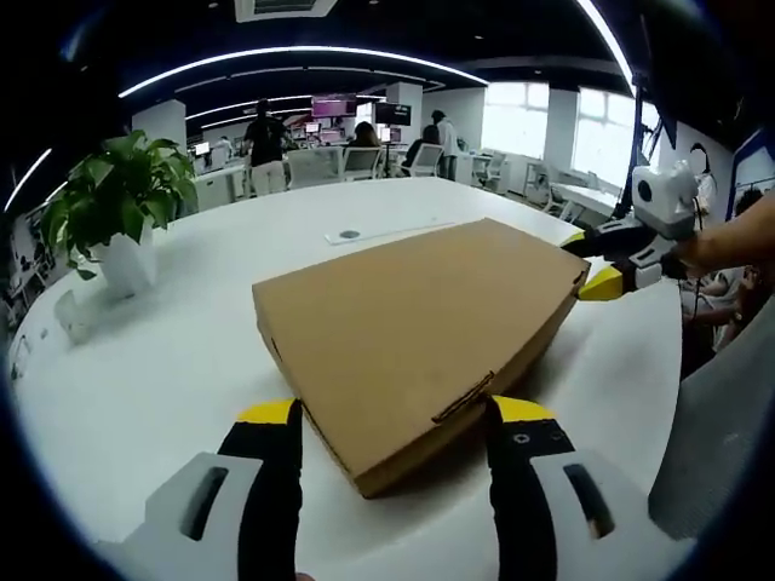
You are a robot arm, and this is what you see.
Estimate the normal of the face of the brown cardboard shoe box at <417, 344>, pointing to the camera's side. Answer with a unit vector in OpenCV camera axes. (0.03, -0.81, -0.58)
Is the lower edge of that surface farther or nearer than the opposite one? nearer
